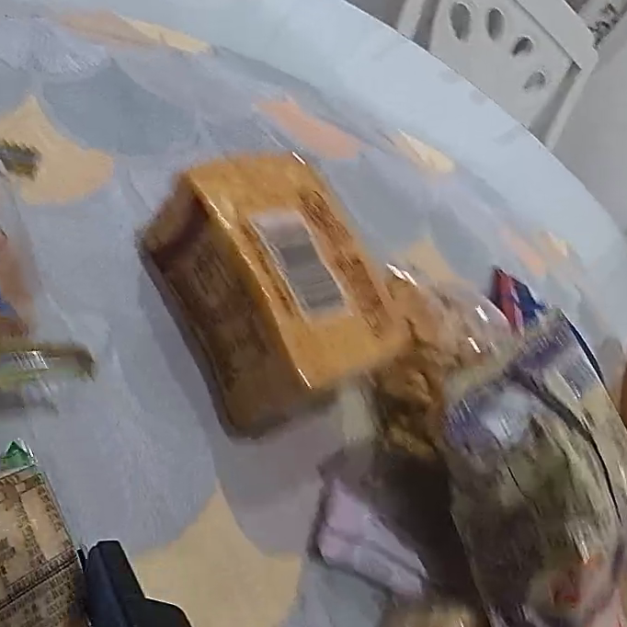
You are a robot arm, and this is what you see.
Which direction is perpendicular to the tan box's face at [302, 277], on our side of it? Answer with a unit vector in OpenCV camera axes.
(0.57, -0.45, -0.68)
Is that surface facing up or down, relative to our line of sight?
up
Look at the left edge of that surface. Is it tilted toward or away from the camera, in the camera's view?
toward the camera
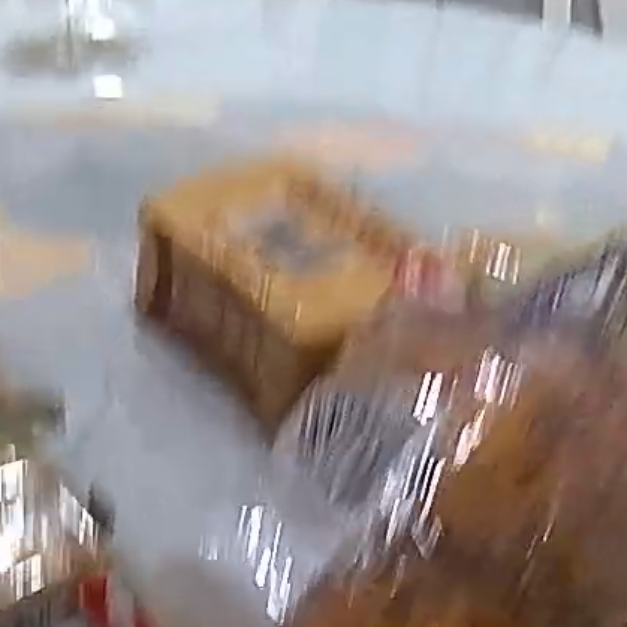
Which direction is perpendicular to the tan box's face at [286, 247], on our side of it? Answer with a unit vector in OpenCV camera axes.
(0.12, -0.78, -0.61)
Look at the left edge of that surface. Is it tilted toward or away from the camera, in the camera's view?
toward the camera
